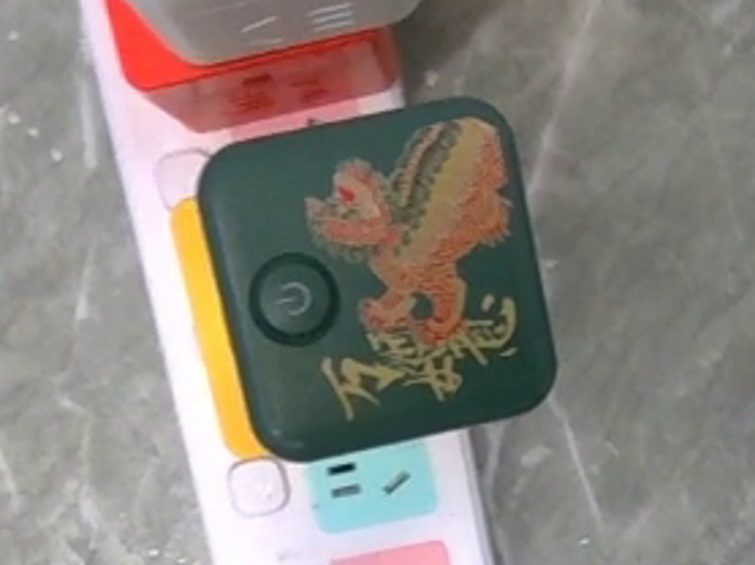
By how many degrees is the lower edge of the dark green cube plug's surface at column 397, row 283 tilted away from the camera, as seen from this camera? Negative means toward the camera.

-3

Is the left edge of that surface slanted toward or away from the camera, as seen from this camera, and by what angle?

2 degrees toward the camera

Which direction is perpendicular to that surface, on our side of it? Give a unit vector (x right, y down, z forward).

[0.01, -0.05, -1.00]

